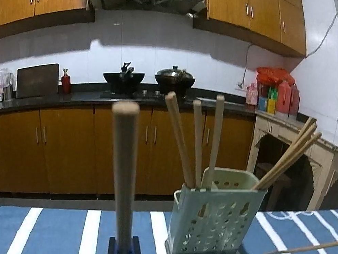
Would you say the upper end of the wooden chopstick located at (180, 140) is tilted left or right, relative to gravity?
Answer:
left
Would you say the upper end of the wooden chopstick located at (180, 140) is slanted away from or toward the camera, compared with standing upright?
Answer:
toward
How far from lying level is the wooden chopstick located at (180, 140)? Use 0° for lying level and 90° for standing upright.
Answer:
61 degrees
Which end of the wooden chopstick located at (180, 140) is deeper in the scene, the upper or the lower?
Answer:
lower
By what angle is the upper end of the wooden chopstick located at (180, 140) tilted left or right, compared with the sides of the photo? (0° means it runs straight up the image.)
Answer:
left by 13 degrees
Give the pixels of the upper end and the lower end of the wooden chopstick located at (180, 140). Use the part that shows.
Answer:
(168, 92) and (190, 188)
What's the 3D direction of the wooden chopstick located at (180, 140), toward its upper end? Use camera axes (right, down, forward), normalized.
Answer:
(-0.21, -0.80, -0.56)
